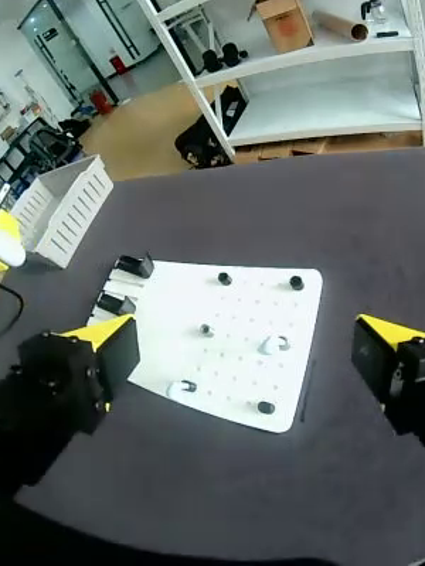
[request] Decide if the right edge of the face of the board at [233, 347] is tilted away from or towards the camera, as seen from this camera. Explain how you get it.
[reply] Normal (right, down, forward): (-0.46, -0.46, -0.76)
Result: towards
